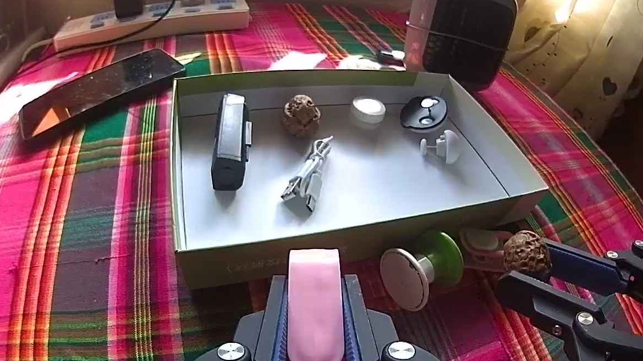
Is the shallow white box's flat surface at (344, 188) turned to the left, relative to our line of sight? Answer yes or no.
No
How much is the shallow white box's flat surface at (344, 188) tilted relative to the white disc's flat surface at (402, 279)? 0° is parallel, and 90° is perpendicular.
88°
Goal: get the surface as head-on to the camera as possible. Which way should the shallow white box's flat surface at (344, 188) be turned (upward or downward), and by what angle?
Turn it down by 43°
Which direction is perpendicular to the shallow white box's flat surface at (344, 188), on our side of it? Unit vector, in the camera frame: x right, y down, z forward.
x=0.16, y=-0.68, z=-0.72
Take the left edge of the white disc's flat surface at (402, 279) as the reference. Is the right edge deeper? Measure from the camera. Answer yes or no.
No
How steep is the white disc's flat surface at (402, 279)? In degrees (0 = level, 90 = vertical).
88°
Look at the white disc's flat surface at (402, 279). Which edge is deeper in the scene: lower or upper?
Lower
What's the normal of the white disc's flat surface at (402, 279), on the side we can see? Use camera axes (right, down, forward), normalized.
x=-0.83, y=0.26, z=-0.49
